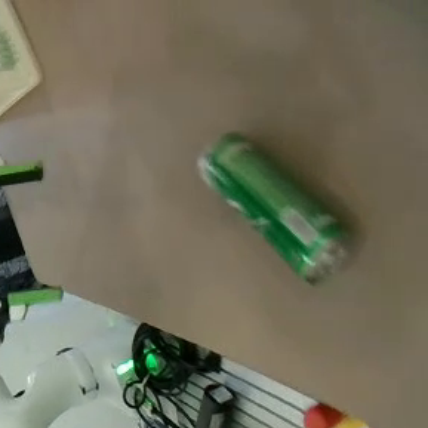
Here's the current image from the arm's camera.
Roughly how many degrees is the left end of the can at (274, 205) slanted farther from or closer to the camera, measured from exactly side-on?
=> 28 degrees farther
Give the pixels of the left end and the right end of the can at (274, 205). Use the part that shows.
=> (209, 146) and (335, 268)
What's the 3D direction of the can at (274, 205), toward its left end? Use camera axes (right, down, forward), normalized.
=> x=-0.61, y=-0.60, z=0.52
